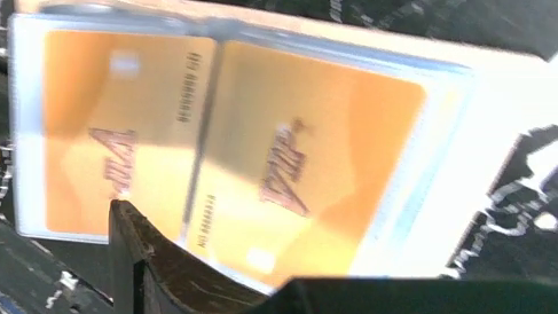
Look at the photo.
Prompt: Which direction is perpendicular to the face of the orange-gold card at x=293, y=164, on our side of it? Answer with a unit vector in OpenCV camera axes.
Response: [-0.26, 0.44, -0.86]

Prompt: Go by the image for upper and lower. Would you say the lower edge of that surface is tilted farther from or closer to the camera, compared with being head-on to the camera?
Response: Farther.

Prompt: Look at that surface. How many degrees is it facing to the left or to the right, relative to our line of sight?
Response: Left by 15 deg.

